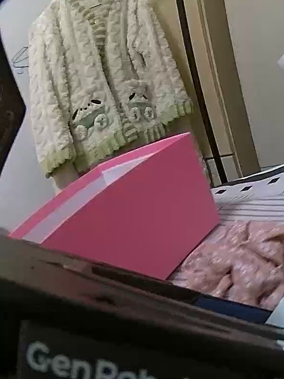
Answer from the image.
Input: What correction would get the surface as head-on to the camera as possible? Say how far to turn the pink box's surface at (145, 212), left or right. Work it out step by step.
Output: Normal (right, down, forward): x=0.60, y=-0.13, z=-0.79
Result: turn it 38 degrees left
